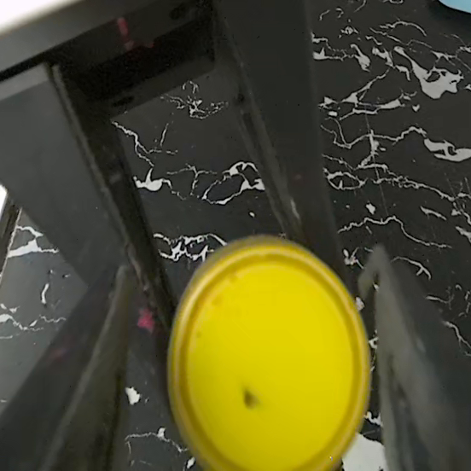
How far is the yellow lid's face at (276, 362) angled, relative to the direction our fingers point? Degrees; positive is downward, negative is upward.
-42
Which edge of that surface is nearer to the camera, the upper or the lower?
The upper edge.
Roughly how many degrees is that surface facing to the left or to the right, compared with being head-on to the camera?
To the right by 5 degrees.
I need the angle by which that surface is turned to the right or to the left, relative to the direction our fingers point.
To the right by 4 degrees.
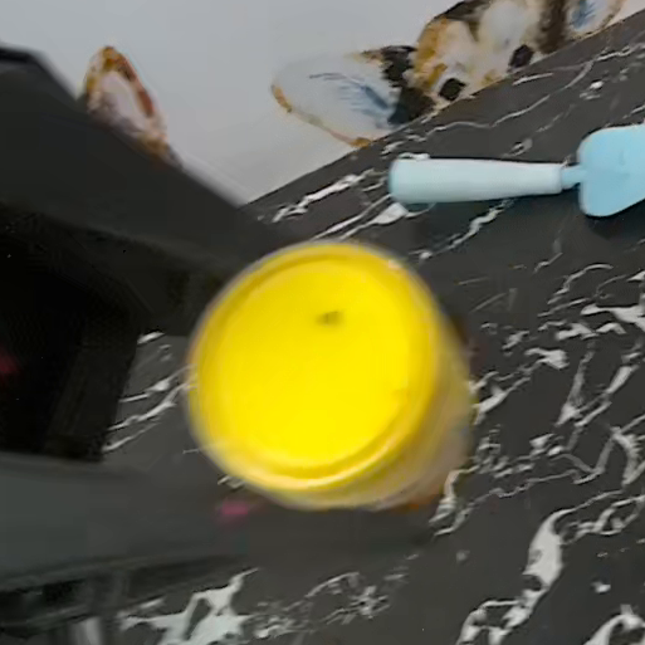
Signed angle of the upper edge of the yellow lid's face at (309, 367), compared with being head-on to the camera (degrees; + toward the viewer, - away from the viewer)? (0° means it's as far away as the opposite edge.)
-30
